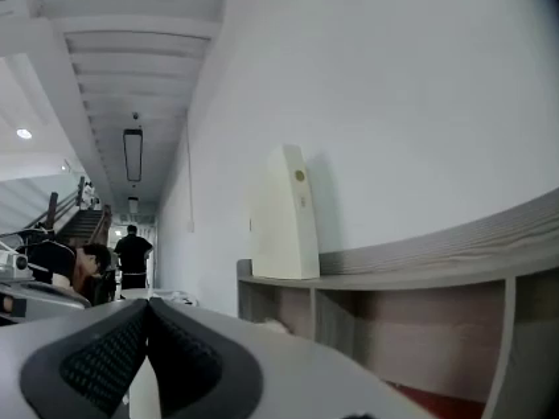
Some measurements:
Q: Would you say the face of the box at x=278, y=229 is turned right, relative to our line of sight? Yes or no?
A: No
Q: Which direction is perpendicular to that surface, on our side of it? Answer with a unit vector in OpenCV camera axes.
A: x=-0.83, y=-0.01, z=-0.56
